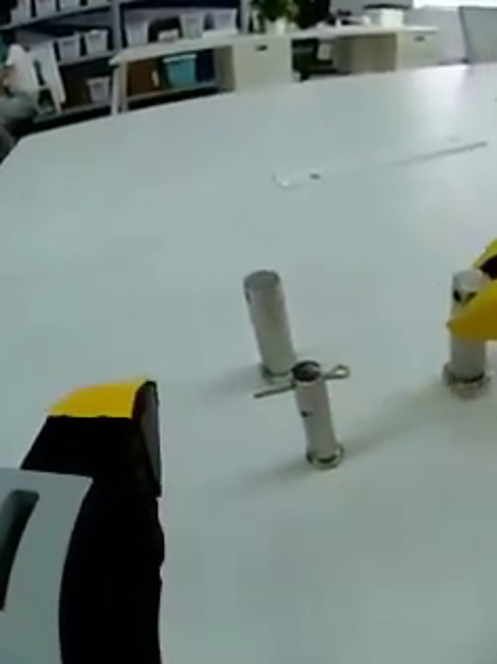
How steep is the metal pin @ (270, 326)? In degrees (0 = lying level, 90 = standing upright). 87°
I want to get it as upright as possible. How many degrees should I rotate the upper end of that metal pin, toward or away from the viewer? turn it 3° toward the viewer
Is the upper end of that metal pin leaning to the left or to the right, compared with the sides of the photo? left
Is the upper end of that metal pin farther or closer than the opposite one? closer
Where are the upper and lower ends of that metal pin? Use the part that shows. (260, 270) and (283, 380)
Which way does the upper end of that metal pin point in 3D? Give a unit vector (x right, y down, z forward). (-0.17, -0.77, -0.61)
